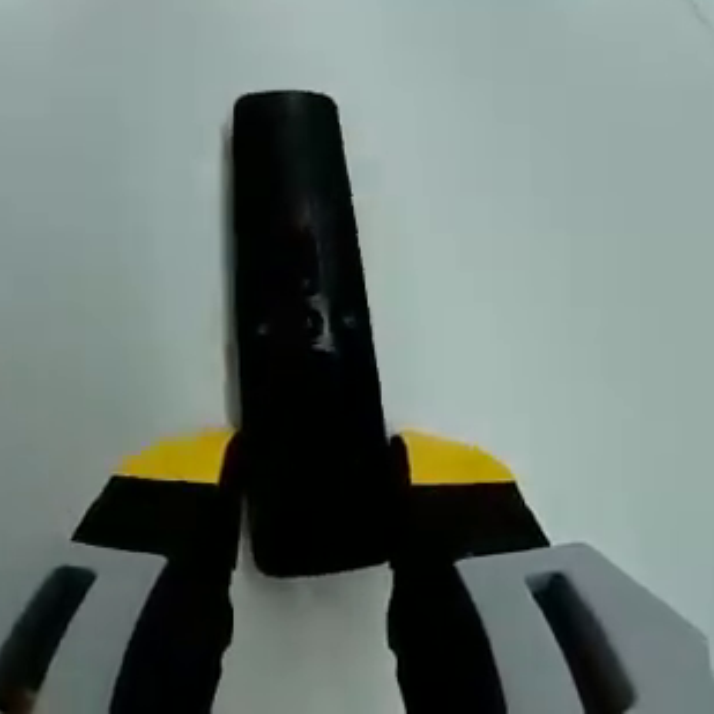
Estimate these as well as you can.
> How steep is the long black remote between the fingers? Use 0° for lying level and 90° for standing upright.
1°
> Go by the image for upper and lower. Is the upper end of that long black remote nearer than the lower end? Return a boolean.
False
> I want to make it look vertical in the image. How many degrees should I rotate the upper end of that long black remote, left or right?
Turn it 4° right
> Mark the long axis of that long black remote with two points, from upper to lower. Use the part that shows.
<288, 91> and <323, 574>
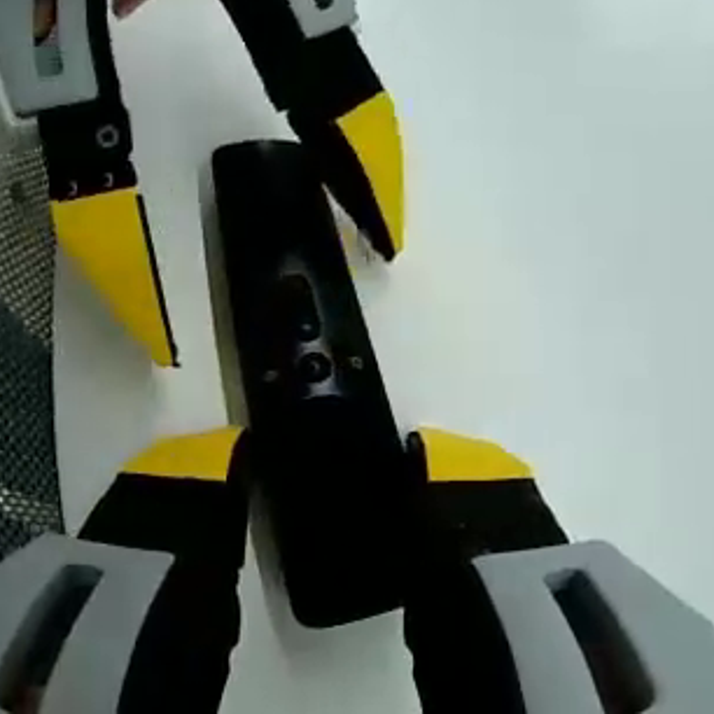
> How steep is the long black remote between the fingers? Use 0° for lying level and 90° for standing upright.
4°
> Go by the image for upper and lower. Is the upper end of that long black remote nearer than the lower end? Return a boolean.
False
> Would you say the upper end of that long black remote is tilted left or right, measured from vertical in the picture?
Left
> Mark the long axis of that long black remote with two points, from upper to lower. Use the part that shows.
<263, 139> and <365, 619>
